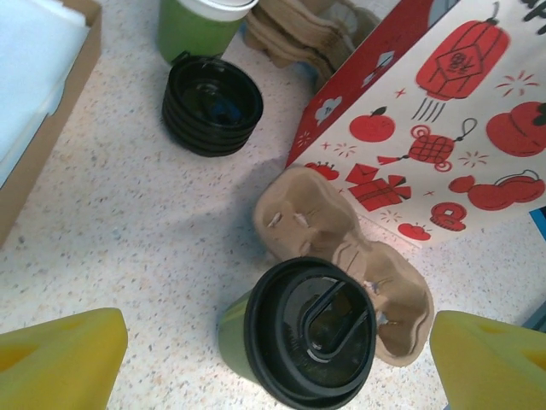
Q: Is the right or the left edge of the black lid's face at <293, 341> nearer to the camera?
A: The left edge.
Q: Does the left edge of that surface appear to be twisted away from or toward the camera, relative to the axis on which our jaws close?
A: Toward the camera.
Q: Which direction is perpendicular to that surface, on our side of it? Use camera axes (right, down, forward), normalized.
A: x=0.47, y=-0.39, z=-0.79
